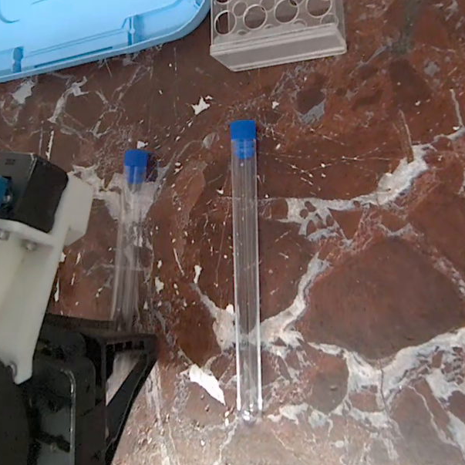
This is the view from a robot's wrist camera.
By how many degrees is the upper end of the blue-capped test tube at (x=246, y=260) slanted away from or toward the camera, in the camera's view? toward by 3°
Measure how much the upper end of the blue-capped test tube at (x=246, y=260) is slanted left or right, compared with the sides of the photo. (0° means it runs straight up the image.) left by 2°
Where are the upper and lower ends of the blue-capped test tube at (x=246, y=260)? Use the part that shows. (x=241, y=120) and (x=251, y=420)
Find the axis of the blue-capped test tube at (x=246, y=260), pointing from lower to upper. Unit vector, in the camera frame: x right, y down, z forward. [-0.03, -1.00, 0.00]
